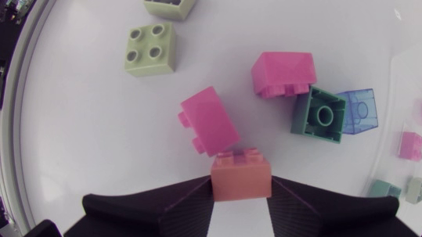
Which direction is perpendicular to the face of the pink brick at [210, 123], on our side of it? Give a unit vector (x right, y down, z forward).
[-0.05, -0.04, -1.00]
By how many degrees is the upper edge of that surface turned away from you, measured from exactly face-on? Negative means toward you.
1
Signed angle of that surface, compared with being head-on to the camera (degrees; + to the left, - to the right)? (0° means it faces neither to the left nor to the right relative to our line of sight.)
3
